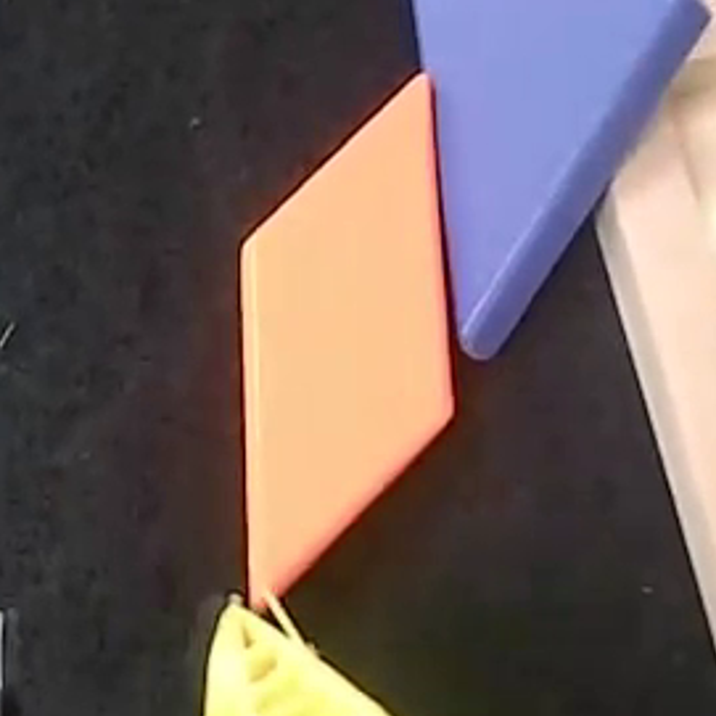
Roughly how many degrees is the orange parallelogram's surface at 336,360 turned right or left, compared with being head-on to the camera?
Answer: 21 degrees left.
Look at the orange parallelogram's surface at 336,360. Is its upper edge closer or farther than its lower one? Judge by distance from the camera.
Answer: Farther.
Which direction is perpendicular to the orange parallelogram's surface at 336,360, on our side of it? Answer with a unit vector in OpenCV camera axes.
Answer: [-0.32, -0.31, -0.89]
